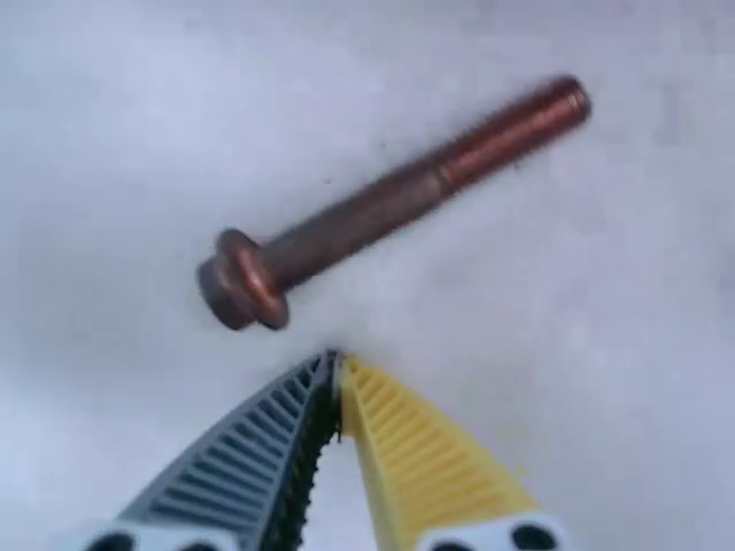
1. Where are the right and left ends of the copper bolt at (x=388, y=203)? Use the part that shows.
(x=586, y=90) and (x=208, y=305)
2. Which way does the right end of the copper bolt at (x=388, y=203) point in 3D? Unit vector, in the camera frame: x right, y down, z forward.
x=0.86, y=-0.47, z=-0.18
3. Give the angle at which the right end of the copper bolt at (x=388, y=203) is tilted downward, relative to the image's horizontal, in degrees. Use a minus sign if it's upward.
-30
